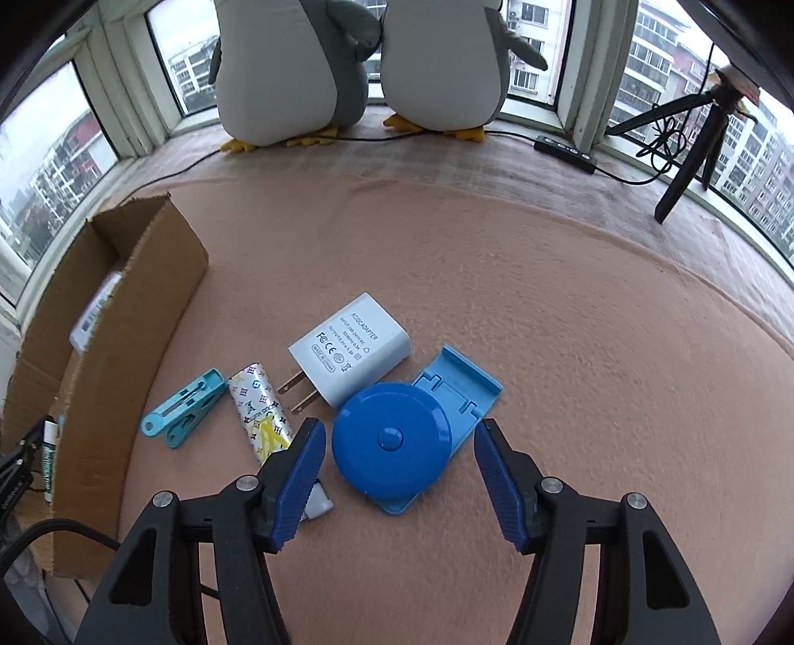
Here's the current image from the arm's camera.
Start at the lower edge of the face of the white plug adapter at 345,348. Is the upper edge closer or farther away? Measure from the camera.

farther away

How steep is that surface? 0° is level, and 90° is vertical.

1 deg

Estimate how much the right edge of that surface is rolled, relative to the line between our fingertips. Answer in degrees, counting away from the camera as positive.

-2

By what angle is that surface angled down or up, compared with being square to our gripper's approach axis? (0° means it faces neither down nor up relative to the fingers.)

up by 40 deg

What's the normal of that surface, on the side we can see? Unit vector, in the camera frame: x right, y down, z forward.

x=-0.03, y=-0.49, z=-0.87

